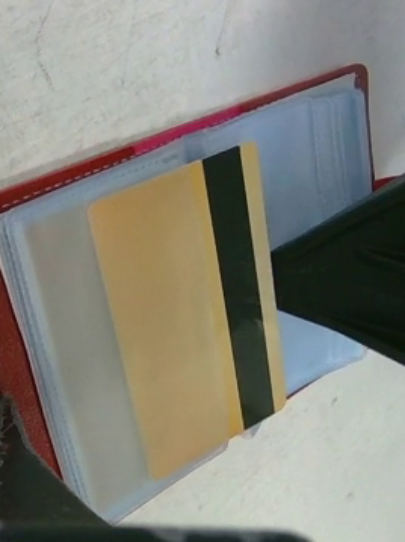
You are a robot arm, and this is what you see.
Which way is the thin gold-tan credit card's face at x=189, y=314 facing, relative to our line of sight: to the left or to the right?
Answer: Right.
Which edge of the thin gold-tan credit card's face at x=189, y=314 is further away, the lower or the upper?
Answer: Lower.
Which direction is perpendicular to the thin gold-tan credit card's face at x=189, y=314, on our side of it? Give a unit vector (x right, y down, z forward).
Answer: x=0.63, y=0.14, z=-0.77
